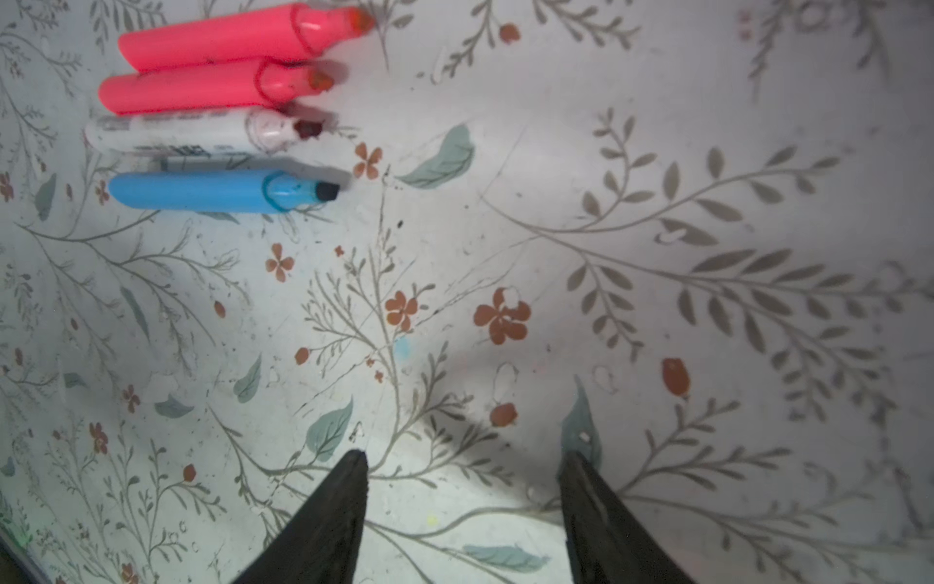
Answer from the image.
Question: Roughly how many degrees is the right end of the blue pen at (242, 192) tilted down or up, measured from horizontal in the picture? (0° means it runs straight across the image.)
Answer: 0 degrees.

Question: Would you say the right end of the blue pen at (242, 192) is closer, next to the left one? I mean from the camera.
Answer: Yes.

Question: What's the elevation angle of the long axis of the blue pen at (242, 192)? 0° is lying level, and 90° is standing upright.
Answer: 2 degrees.

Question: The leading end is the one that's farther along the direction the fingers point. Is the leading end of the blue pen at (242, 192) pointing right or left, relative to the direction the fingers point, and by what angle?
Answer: Left by 71 degrees.

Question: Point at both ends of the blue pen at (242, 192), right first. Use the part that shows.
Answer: (339, 191) and (109, 192)

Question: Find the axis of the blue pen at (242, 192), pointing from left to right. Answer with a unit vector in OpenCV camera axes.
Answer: x=0.95, y=0.09, z=-0.30

